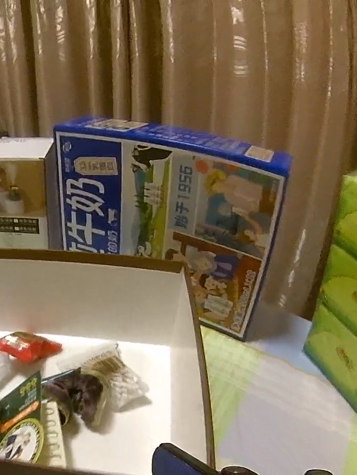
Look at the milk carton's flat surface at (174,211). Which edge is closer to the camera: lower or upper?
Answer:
Upper
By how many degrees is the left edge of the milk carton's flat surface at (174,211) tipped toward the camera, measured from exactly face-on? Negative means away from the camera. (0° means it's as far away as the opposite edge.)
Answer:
-20
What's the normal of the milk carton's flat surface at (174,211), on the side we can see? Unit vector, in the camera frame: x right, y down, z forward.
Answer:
x=-0.32, y=0.38, z=-0.87
